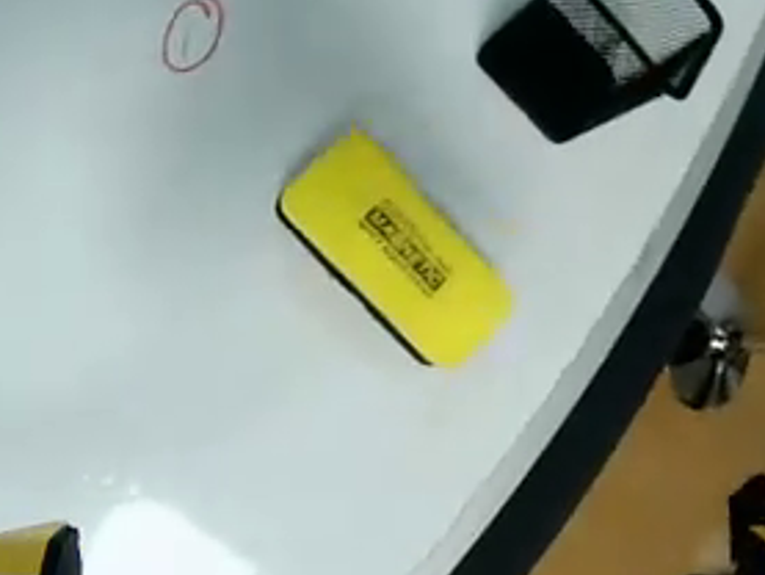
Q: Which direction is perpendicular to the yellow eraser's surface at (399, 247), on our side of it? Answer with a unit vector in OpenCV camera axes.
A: (0.28, -0.05, -0.96)
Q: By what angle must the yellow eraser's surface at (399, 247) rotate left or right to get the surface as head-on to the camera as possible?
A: Turn it 18 degrees left
